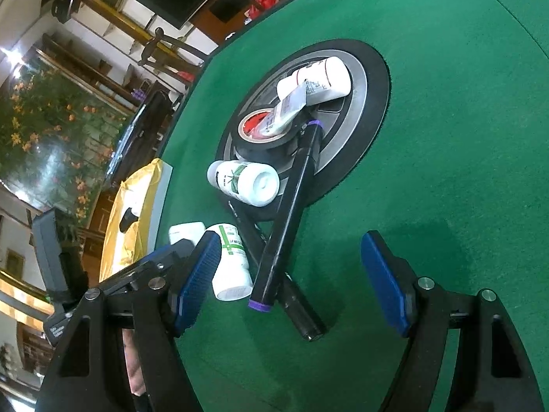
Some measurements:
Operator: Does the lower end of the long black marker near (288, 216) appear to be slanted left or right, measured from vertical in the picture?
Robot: Left
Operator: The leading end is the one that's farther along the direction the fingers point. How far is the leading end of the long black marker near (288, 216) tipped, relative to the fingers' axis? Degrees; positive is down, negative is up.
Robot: -50
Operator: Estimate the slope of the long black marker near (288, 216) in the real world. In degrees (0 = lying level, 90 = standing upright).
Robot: 4°
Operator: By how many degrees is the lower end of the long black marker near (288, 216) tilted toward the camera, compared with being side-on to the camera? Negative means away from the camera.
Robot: 17
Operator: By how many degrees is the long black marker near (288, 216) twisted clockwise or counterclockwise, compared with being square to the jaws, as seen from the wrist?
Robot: Clockwise by 21°
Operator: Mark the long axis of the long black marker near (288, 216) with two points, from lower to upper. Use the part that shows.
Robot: (258, 310) and (317, 120)
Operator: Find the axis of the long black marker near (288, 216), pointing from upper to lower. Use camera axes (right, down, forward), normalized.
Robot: [-0.31, 0.91, -0.27]
